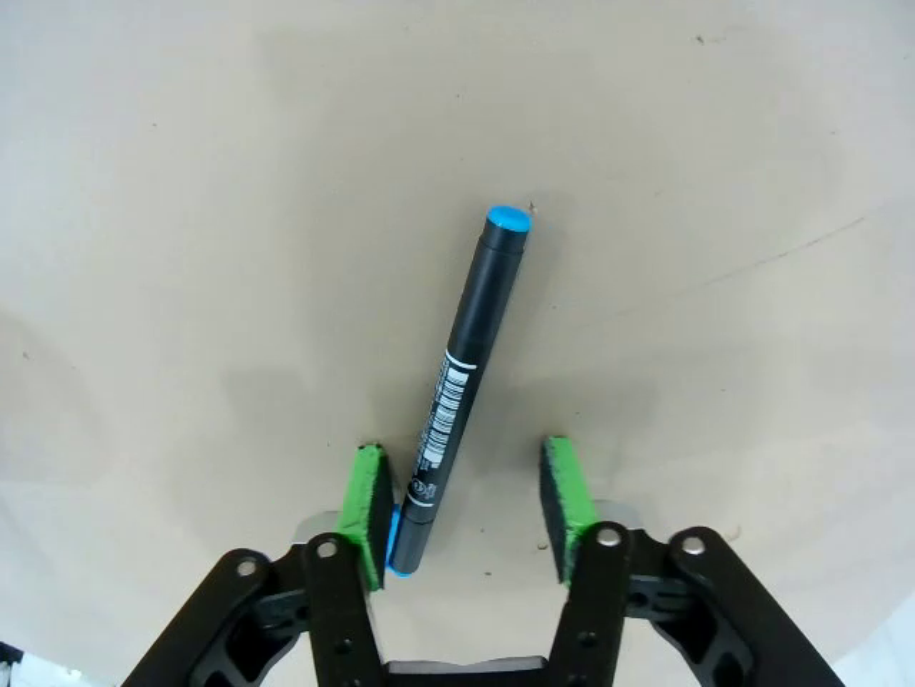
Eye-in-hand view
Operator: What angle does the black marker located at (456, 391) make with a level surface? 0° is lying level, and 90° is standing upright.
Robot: 1 degree
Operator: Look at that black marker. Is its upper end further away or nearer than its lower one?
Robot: Nearer
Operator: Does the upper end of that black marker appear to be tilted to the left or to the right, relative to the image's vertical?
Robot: To the right
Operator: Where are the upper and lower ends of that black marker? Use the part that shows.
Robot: (511, 207) and (400, 574)
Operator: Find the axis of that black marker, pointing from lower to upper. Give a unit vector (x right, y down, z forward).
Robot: [0.23, -0.82, -0.53]
